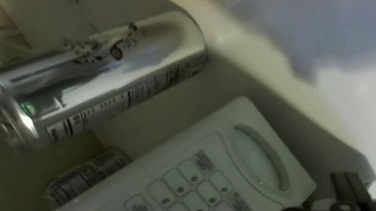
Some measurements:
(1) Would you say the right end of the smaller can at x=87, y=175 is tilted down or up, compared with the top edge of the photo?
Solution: Up
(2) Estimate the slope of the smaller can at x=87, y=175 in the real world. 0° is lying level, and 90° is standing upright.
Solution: 83°
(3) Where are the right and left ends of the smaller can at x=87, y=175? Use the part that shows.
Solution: x=124, y=152 and x=44, y=201
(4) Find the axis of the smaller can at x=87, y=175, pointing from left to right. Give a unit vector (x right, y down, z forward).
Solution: (0.76, -0.48, 0.44)
